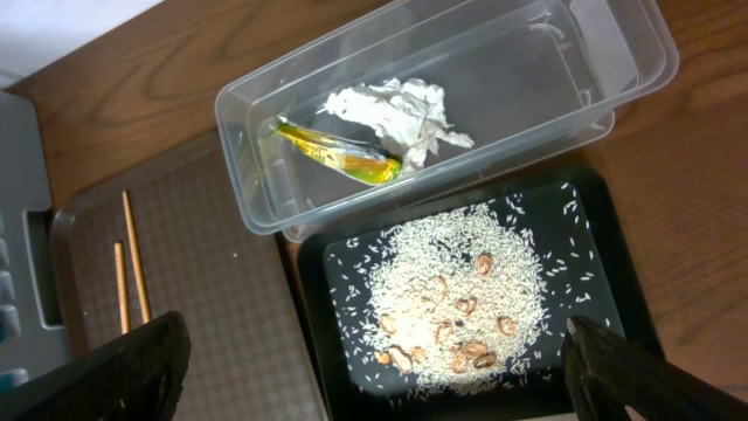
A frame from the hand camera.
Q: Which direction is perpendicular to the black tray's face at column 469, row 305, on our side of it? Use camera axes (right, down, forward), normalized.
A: (-0.25, -0.07, -0.97)
